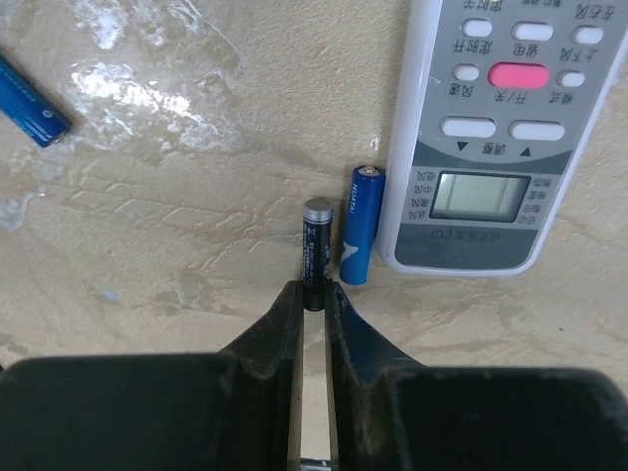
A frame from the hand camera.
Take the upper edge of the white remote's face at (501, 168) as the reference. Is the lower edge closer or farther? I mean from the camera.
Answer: farther
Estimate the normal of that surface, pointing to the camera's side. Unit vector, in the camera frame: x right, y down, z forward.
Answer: [-0.01, 0.54, -0.84]
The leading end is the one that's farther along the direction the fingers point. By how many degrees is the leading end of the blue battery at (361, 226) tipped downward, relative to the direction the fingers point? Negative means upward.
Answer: -71
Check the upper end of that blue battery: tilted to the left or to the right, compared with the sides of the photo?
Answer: right
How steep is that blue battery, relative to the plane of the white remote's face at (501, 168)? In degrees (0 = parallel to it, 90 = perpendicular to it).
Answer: 3°
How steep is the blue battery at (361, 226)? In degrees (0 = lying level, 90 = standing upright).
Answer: 2°
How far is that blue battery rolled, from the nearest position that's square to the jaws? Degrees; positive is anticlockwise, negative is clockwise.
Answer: -5
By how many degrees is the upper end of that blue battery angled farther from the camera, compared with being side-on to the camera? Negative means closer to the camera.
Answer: -29
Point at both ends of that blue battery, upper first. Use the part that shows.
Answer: (370, 166) and (352, 284)
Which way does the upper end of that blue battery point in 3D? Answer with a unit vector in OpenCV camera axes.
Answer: [0.07, -0.86, -0.50]
